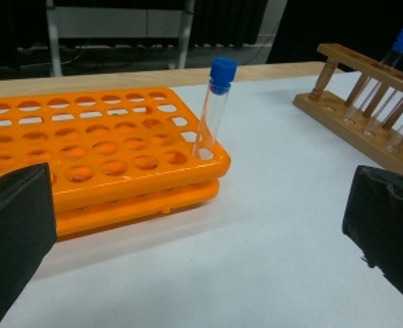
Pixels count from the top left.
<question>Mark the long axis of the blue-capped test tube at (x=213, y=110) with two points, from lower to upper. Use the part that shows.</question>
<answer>(x=200, y=158) and (x=227, y=58)</answer>
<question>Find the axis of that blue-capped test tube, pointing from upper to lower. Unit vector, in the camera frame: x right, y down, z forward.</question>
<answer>(-0.21, 0.77, 0.61)</answer>
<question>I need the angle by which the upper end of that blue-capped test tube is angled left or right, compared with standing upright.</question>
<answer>right by 1 degree</answer>
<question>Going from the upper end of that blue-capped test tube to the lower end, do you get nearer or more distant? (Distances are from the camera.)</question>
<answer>more distant</answer>
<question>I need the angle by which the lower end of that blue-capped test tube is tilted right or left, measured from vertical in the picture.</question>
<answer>left by 15 degrees</answer>
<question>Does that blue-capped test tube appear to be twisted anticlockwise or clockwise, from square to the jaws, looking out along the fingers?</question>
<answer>clockwise</answer>
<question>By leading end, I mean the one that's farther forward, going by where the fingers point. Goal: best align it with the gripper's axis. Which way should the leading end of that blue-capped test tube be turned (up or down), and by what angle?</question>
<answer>turn it up by 68 degrees</answer>
